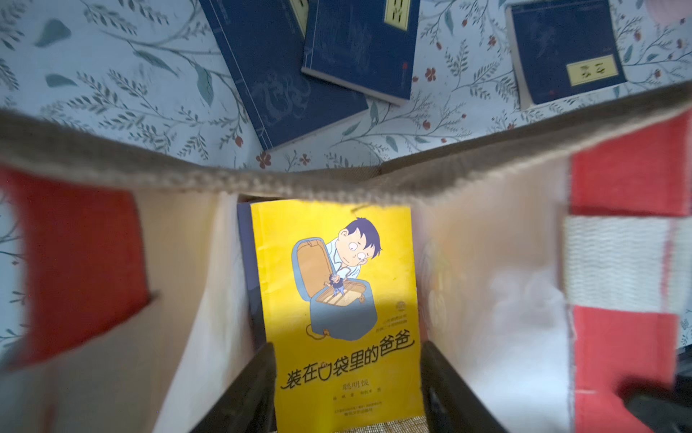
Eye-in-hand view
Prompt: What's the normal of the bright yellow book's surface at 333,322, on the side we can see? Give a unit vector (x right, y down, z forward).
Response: (0.14, 0.13, -0.98)

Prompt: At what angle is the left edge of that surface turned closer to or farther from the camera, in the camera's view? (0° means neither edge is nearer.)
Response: closer by 6°

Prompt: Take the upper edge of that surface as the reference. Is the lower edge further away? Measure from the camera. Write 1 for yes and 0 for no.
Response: 1

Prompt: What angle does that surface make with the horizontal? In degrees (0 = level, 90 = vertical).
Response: 6°

